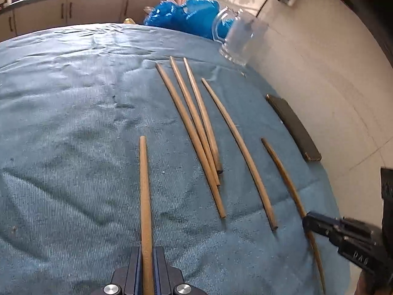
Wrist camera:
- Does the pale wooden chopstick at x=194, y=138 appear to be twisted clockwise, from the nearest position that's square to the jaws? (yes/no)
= No.
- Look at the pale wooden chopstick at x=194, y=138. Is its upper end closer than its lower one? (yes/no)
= No.
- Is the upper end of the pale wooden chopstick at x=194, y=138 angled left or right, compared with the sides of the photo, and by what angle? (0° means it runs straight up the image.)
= Left by 23°.
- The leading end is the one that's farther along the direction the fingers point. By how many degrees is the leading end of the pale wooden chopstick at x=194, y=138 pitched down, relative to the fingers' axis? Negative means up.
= -56
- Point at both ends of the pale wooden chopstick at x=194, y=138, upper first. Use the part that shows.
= x=157, y=63 and x=223, y=217
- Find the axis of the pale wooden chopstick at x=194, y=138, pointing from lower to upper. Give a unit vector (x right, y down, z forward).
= x=-0.31, y=-0.81, z=0.50
